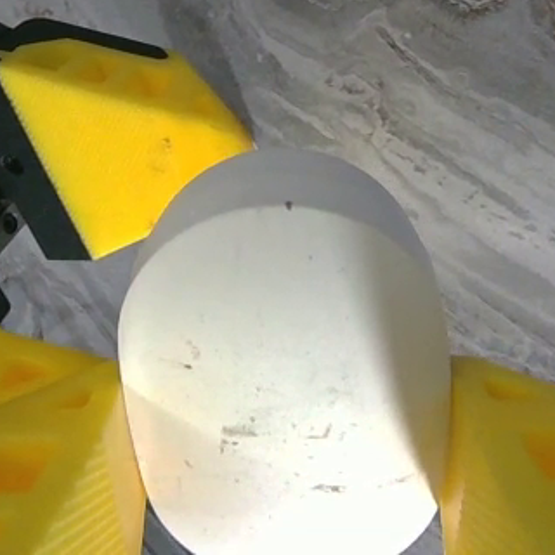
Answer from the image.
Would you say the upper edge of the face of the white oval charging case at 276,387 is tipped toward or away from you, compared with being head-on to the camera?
Toward me.
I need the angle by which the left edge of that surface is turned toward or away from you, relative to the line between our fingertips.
Away from me by 5 deg.
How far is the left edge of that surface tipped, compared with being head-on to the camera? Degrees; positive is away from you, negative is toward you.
6
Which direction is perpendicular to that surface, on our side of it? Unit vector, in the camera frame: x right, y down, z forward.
x=-0.10, y=0.38, z=-0.92
